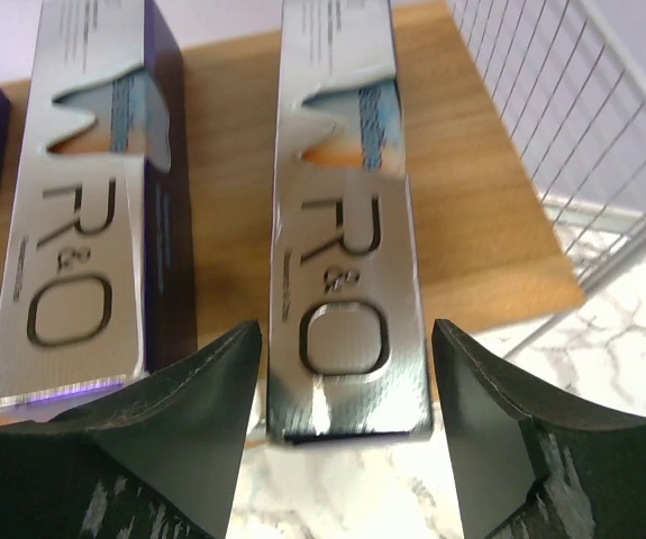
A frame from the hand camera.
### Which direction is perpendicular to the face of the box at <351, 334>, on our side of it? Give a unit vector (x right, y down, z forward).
(-0.10, -0.27, -0.96)

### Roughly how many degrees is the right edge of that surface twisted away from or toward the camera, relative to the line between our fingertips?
1 degree toward the camera.

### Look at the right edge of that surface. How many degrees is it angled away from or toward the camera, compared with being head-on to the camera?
2 degrees toward the camera.

